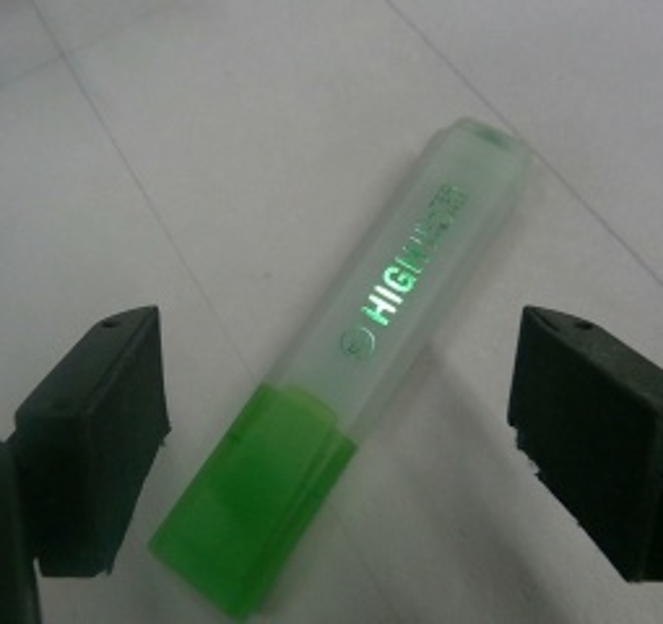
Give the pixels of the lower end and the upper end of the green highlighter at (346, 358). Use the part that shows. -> (194, 587) and (497, 129)
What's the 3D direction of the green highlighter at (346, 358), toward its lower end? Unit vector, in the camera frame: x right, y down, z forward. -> (-0.53, 0.77, -0.37)
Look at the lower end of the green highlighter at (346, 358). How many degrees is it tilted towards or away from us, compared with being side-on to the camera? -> 23 degrees towards
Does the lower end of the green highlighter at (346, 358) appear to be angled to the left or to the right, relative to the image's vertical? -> Left
